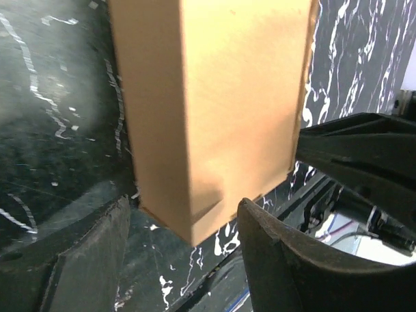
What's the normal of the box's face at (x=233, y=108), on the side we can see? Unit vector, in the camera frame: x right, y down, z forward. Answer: [0.72, 0.33, -0.62]
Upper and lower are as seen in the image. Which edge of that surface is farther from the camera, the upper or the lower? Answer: the lower edge
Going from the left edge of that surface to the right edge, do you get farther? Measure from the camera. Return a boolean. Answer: true
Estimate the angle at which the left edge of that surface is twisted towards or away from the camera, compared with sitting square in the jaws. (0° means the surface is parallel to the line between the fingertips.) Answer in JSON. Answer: {"direction": "towards", "degrees": 42}
